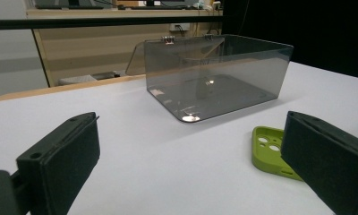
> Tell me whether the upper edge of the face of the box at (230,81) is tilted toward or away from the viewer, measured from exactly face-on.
Toward
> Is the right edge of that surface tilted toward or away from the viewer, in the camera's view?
Away
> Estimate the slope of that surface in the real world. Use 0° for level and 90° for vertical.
89 degrees
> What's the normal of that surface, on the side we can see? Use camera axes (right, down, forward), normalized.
[0.48, 0.44, -0.76]
